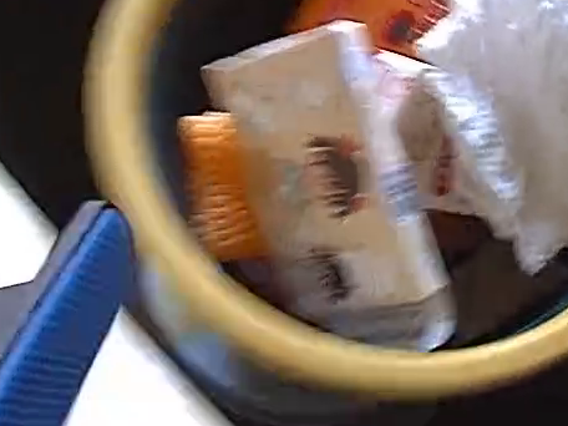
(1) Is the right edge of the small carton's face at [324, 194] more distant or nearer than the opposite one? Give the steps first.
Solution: Normal (right, down, forward): [-0.47, 0.24, -0.85]
Result: Nearer
